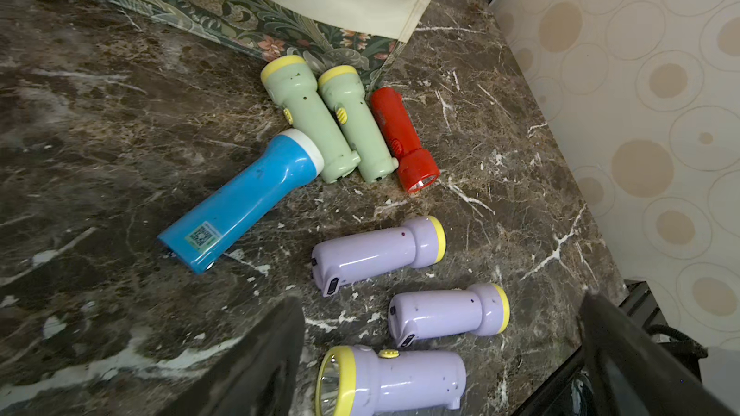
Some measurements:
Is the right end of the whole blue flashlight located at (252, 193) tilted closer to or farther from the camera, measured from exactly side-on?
farther
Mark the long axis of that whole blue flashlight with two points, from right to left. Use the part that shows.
(311, 140) and (179, 258)
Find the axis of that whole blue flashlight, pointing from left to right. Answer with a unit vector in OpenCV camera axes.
(0.59, -0.71, 0.38)
